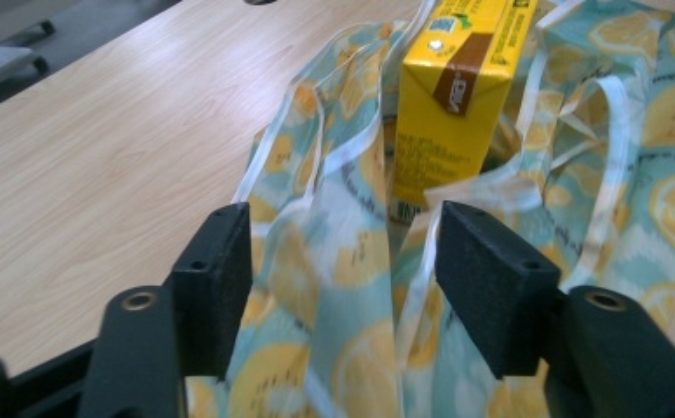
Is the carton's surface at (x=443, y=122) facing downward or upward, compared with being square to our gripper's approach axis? Downward
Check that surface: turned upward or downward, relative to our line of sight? Downward
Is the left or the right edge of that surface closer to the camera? The right edge
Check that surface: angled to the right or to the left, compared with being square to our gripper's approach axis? To the left
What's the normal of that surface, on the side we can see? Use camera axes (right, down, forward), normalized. (-0.41, 0.72, -0.56)
